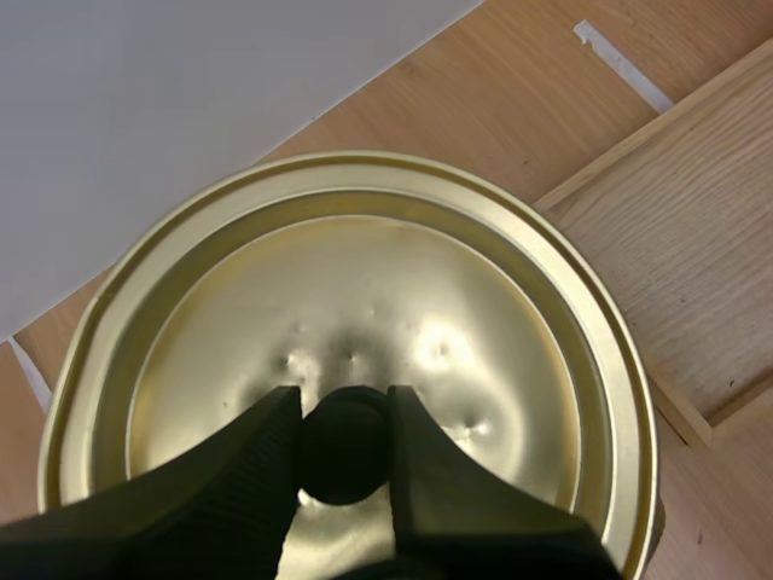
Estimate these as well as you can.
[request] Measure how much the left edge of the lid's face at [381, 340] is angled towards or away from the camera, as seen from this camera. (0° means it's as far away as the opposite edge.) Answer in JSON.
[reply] {"direction": "away", "degrees": 5}
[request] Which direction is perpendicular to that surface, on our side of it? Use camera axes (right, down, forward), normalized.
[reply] x=-0.07, y=-0.12, z=-0.99
